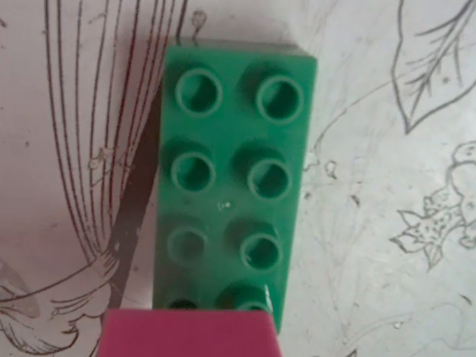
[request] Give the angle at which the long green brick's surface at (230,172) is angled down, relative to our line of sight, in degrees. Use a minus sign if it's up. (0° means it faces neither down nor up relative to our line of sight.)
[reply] 18
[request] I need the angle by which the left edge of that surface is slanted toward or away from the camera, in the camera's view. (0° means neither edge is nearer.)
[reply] toward by 1°
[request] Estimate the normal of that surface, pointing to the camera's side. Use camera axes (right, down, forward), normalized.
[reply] (0.03, 0.32, -0.95)
